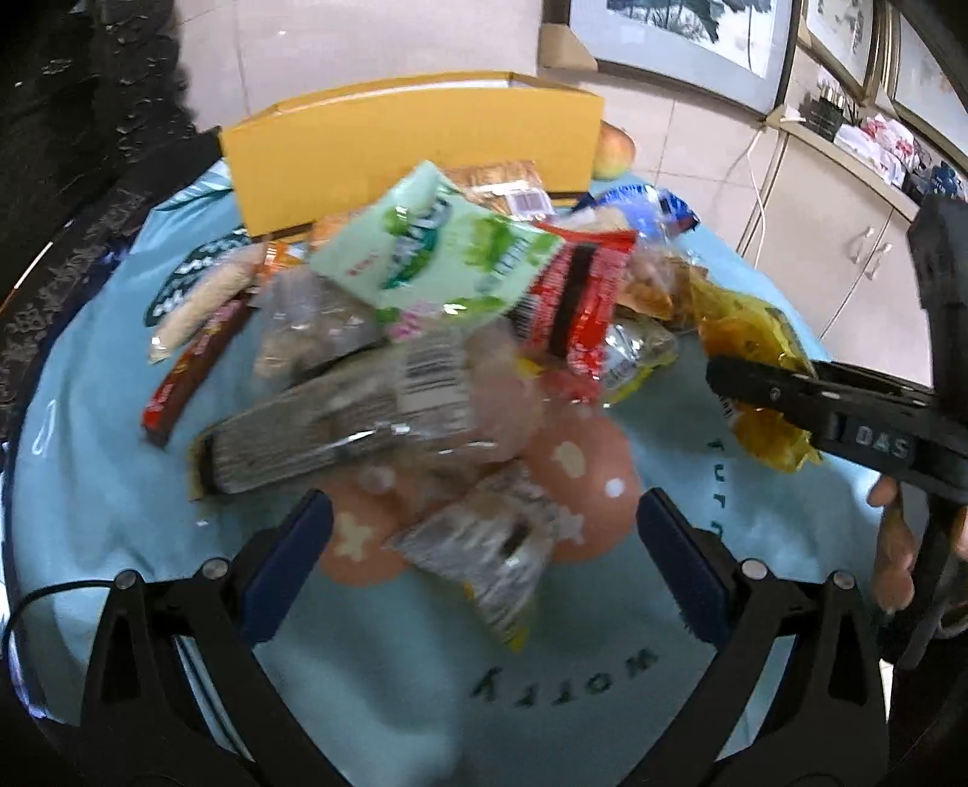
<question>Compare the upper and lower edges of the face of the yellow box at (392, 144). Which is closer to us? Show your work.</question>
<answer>Normal (right, down, forward): [0.27, 0.79, -0.55]
Result: The upper edge.</answer>
